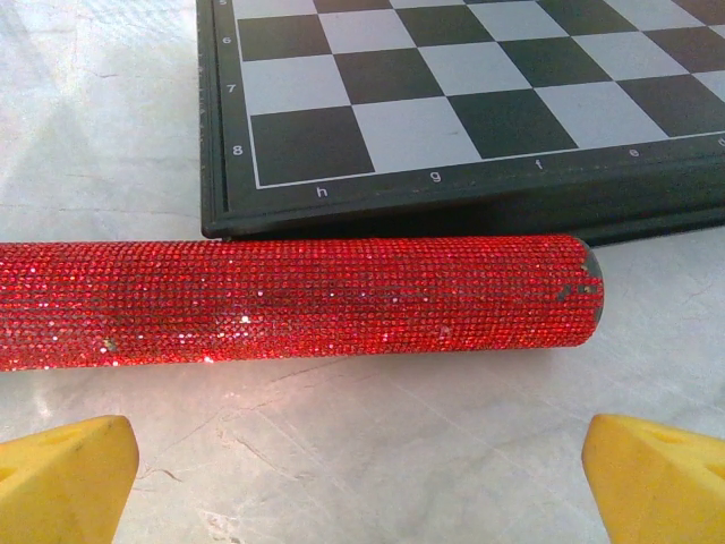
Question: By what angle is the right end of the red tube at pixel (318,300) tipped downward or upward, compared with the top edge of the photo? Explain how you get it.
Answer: Ends: right (603,284); left (0,318)
Result: Up by 3°

